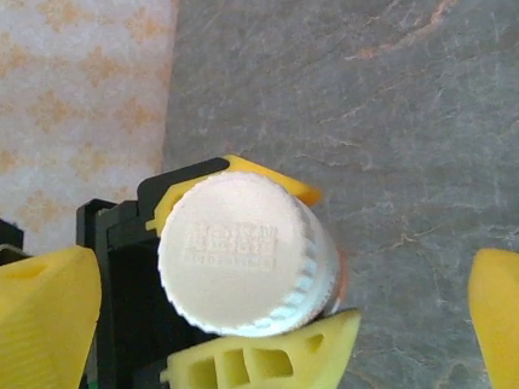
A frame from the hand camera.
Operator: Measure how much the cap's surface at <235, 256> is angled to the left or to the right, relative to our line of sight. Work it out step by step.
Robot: Normal (right, down, forward): [-0.21, -0.26, -0.94]
Result: Left by 15 deg
